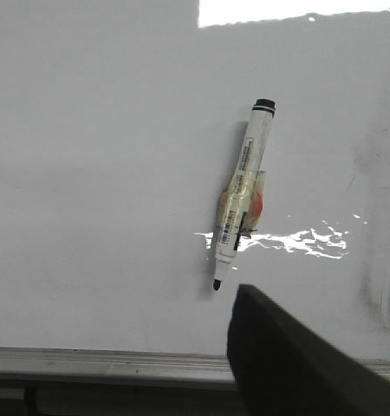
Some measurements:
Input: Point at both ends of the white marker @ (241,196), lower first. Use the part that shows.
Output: (217,290) and (267,99)
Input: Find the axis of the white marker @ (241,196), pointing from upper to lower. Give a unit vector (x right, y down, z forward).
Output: x=-0.25, y=0.97, z=-0.02
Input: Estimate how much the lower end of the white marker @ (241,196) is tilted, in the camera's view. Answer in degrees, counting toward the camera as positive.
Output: 4
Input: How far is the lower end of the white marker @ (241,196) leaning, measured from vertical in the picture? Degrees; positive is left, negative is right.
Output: 15
